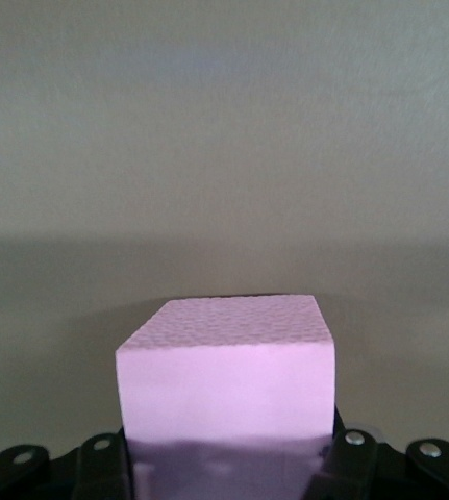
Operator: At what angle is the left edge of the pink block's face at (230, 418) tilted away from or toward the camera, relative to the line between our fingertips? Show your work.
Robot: Normal (right, down, forward): [-0.07, 0.19, -0.98]
Line between the fingertips: [1.00, -0.01, -0.10]
Result: 1 degree toward.
